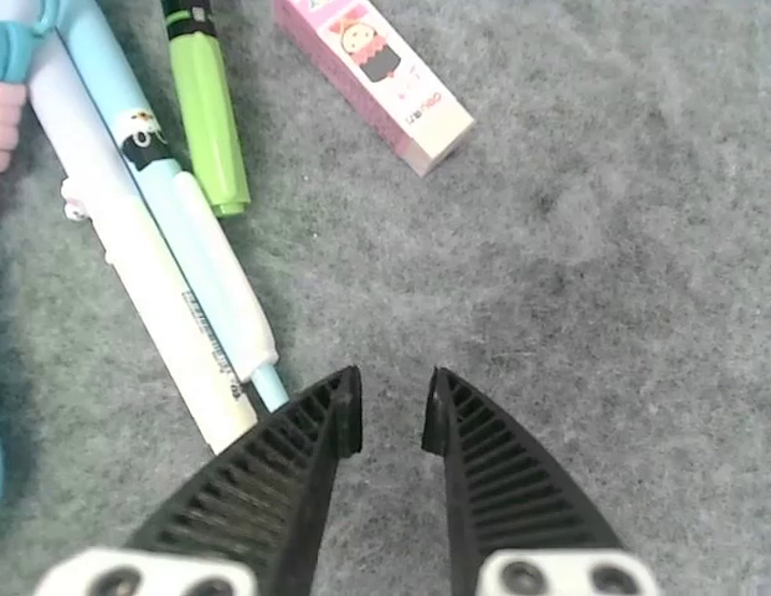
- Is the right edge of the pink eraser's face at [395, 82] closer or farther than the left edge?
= Farther.
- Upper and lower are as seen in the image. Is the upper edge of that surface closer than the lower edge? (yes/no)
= No.
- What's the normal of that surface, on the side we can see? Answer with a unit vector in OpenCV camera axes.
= (0.14, -0.09, -0.99)
